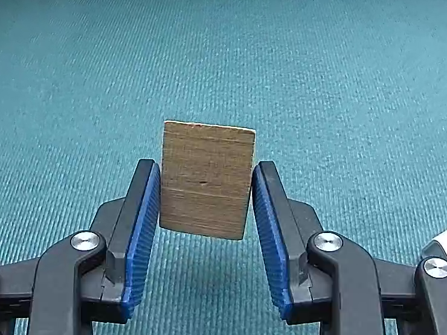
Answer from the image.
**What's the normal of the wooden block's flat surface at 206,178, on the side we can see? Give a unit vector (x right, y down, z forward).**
x=-0.18, y=0.29, z=-0.94

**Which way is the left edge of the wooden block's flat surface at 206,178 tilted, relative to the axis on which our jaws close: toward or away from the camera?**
Away from the camera.

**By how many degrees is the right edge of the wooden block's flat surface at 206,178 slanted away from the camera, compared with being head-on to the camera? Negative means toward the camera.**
-14

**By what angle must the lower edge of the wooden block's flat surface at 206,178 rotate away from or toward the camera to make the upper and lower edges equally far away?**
Turn it 19 degrees toward the camera.

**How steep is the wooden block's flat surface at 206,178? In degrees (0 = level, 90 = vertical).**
48 degrees.

